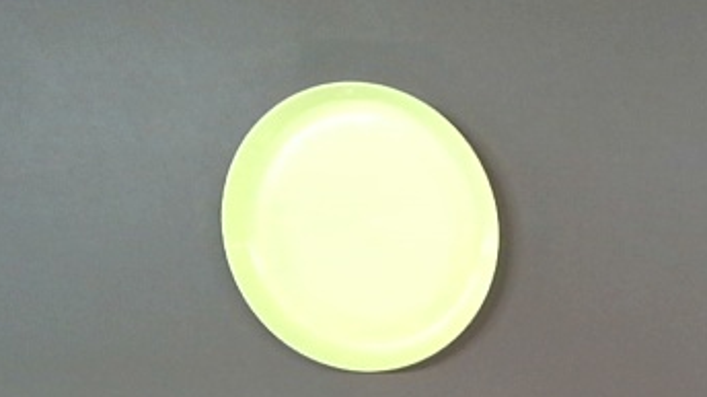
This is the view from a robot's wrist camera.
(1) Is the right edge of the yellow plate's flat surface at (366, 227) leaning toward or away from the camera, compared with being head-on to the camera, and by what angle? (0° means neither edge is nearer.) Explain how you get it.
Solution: Normal (right, down, forward): [-0.24, -0.04, -0.97]
Result: toward by 13 degrees
